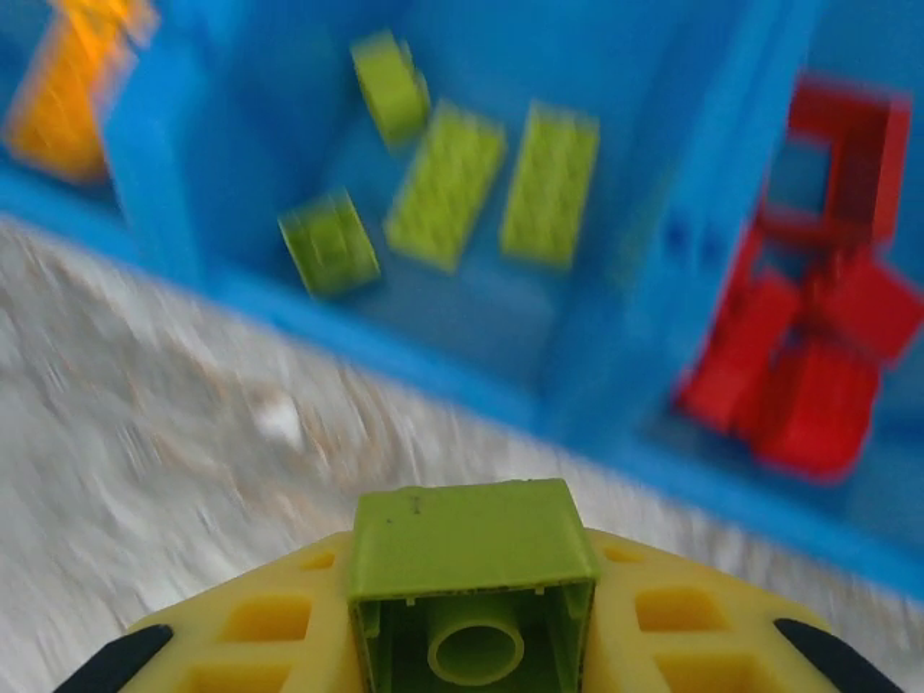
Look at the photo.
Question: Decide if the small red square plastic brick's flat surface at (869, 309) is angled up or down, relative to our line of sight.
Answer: Up

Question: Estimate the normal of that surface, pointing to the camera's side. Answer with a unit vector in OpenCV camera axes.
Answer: x=0.00, y=-0.08, z=-1.00

